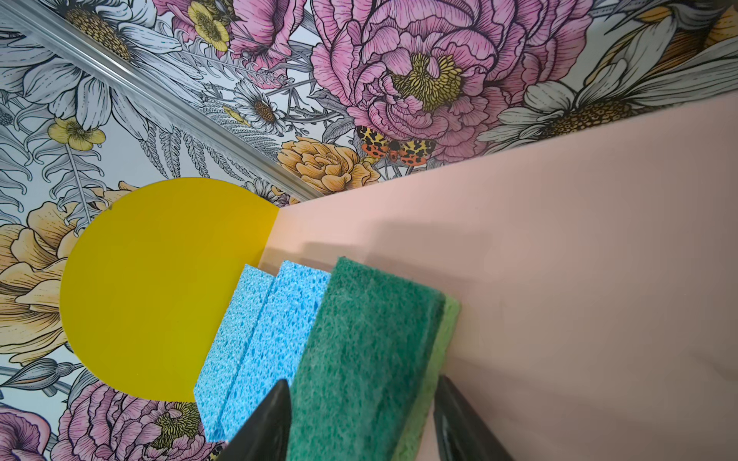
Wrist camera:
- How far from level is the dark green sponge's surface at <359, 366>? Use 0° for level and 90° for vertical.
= 1 degree
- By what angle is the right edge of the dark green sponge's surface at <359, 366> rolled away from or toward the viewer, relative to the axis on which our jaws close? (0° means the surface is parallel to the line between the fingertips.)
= Toward by 43 degrees
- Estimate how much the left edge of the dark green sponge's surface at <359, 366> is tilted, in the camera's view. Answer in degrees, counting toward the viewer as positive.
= -43
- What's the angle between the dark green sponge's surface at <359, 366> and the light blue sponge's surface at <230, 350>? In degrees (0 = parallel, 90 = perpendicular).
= 1 degree
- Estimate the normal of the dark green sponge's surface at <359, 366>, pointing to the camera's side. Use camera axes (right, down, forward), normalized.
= [-0.66, -0.40, -0.63]
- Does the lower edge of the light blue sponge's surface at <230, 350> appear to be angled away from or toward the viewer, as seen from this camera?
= Toward
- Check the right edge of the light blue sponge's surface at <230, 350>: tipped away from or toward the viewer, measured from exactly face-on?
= Toward
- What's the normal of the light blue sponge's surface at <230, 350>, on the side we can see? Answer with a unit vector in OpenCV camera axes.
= [-0.68, -0.40, -0.62]
